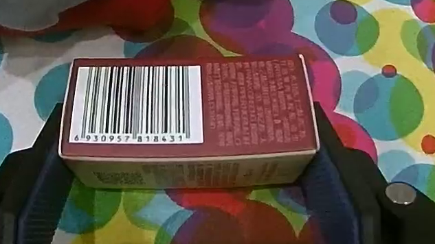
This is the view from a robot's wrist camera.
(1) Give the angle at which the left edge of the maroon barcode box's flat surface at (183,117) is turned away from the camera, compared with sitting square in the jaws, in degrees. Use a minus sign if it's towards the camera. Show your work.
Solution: Normal (right, down, forward): [0.05, -0.34, -0.94]
Line between the fingertips: [1.00, -0.01, 0.08]
Result: 1
